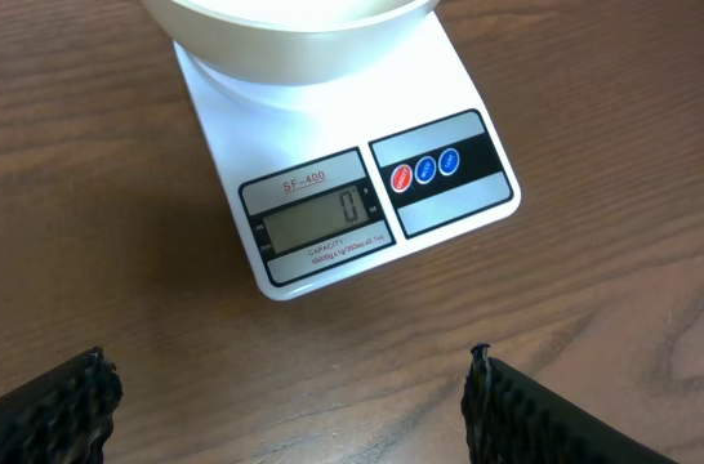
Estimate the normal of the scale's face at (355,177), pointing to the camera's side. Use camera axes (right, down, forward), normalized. x=0.22, y=-0.15, z=-0.96
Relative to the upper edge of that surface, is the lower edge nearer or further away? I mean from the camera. Nearer
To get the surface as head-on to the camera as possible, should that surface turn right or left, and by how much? Turn it 14° left
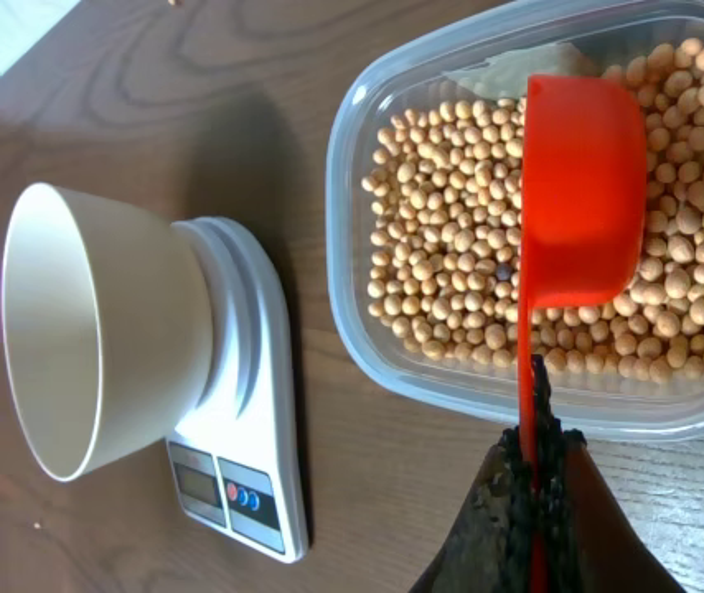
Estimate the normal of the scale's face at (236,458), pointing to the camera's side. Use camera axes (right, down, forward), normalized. x=-0.78, y=0.17, z=-0.60
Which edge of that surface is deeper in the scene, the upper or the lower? The lower edge
